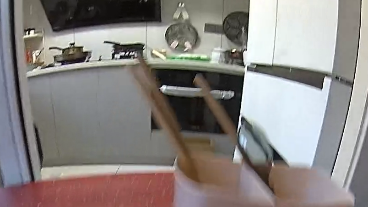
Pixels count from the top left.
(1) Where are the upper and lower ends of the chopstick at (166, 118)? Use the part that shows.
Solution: (133, 59) and (197, 181)
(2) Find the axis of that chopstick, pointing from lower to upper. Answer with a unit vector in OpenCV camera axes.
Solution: (-0.42, -0.88, 0.22)
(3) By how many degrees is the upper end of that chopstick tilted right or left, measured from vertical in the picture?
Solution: Left by 27 deg
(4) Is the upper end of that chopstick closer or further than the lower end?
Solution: Further
